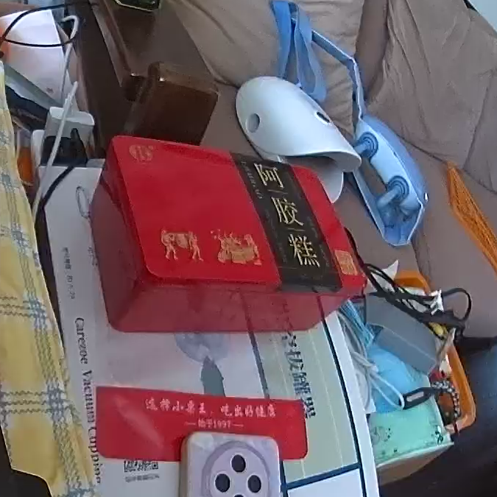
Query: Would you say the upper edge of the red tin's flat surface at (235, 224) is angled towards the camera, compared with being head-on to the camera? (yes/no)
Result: No
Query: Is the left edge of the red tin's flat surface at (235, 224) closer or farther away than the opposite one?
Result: Closer
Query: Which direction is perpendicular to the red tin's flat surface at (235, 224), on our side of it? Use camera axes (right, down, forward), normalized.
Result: x=0.51, y=-0.55, z=-0.66
